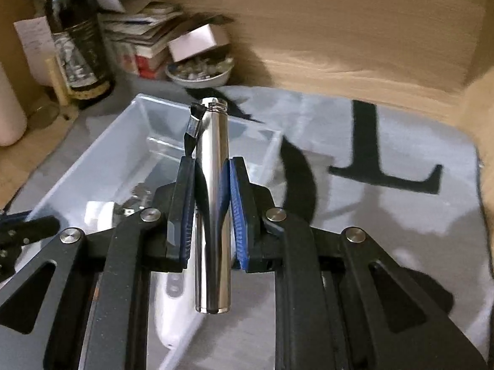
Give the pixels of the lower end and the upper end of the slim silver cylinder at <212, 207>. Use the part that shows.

<213, 313> and <212, 98>

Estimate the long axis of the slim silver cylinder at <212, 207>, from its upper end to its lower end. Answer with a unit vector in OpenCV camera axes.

[0.06, 0.96, -0.26]

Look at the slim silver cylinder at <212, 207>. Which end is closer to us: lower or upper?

Lower

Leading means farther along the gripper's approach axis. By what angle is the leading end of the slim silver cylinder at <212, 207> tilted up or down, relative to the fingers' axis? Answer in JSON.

{"direction": "up", "degrees": 41}

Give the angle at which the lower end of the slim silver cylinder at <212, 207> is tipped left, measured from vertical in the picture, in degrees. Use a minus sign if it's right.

0

